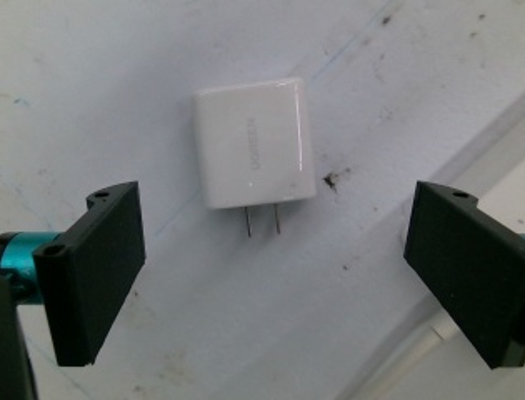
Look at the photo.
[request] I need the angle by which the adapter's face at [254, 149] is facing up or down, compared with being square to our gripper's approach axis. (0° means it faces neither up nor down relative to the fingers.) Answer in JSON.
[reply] {"direction": "up", "degrees": 12}
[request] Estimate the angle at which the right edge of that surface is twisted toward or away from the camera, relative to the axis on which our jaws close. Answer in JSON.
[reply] {"direction": "toward", "degrees": 2}
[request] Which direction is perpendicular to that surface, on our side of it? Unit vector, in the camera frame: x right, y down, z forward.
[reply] x=0.01, y=0.10, z=-1.00
